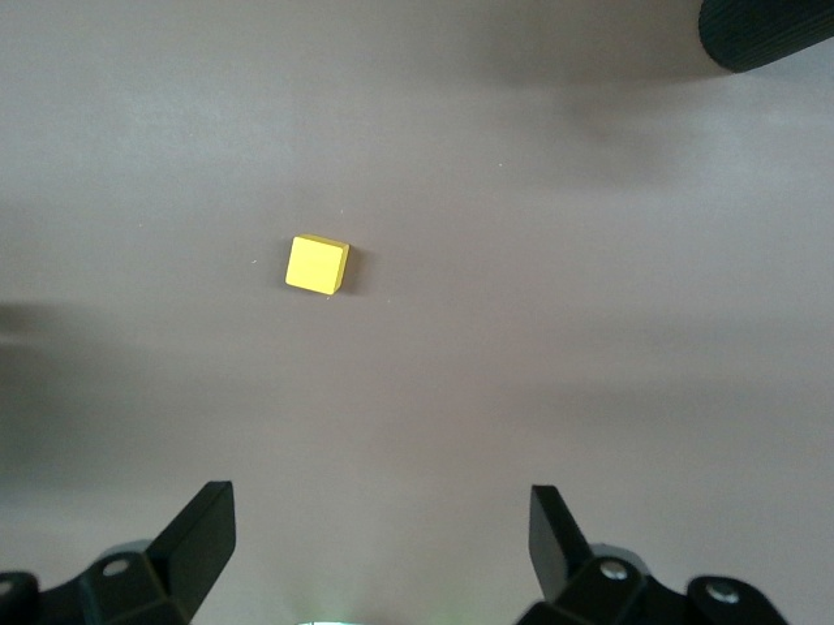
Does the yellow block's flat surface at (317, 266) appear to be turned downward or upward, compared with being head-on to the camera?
down
